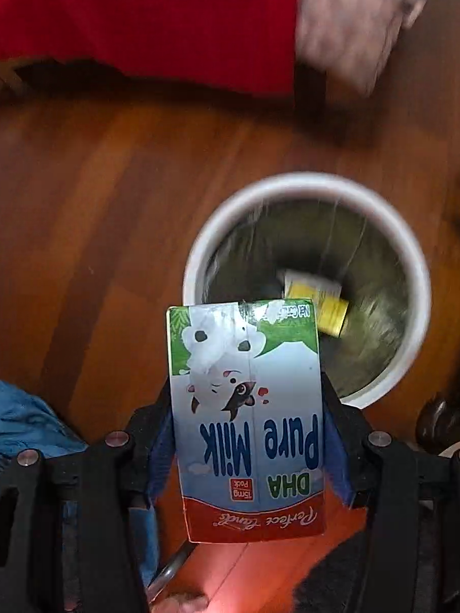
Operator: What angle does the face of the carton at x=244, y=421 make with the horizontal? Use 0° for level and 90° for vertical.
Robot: 9 deg
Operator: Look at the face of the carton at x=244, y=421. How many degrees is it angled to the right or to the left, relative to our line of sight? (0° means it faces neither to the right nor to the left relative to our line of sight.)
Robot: Left by 1 deg
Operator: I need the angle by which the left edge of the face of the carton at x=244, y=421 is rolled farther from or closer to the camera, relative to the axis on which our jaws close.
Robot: Farther by 1 deg
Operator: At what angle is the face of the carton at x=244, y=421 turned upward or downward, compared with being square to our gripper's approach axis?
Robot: Up by 28 deg
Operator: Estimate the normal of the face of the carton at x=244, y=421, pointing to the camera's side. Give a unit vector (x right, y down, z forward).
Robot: (-0.06, -0.18, -0.98)
